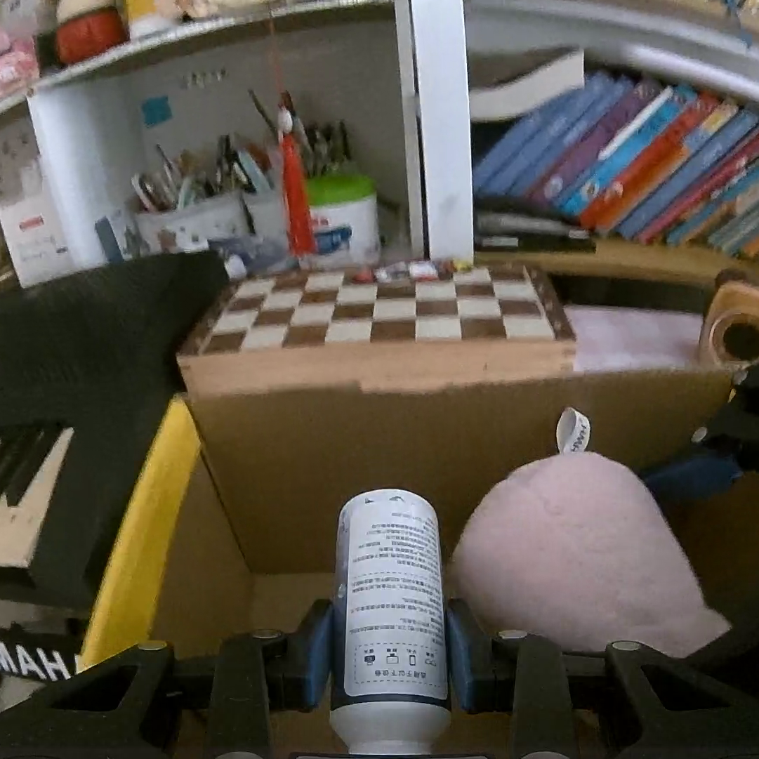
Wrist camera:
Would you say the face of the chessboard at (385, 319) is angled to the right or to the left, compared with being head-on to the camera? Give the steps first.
Normal (right, down, forward): [-0.09, -0.81, -0.57]
Result: left
